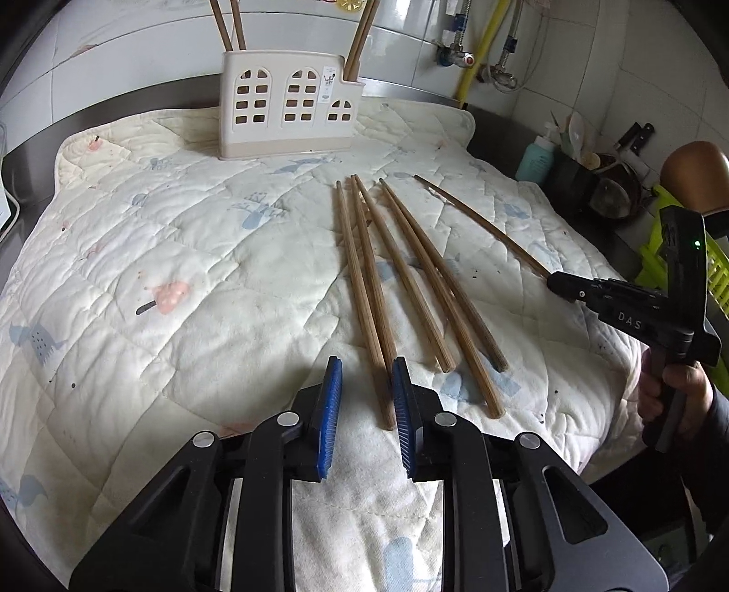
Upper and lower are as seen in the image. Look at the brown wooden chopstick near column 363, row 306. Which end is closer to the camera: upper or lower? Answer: lower
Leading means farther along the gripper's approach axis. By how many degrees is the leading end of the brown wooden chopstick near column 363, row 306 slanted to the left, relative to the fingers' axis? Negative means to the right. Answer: 12
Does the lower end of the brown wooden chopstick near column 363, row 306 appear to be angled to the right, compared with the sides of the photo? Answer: yes
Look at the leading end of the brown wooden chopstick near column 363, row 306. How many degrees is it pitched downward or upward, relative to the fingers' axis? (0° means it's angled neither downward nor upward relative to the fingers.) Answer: up by 33 deg
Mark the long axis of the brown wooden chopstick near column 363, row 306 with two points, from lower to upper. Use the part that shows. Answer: column 391, row 429 and column 336, row 181
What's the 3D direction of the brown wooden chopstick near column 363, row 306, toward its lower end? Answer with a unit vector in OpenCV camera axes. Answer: [0.17, 0.74, -0.65]
